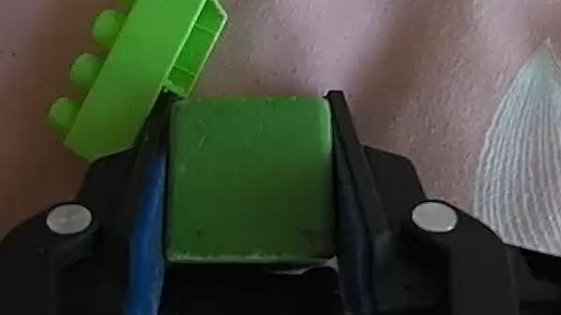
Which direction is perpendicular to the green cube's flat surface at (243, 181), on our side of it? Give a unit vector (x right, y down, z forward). [0.04, -0.26, -0.97]
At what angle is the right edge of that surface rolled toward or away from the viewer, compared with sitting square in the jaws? toward by 1 deg
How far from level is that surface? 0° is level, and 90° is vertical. 10 deg
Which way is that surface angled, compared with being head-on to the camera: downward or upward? up
